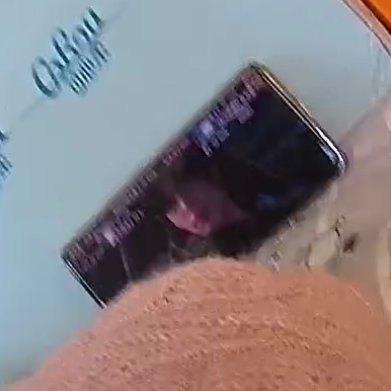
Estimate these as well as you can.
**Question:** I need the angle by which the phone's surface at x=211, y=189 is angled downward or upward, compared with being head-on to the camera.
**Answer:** downward by 2°

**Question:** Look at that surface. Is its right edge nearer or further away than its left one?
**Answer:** nearer

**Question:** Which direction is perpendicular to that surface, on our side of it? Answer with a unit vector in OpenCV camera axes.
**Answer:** [-0.33, 0.05, -0.94]

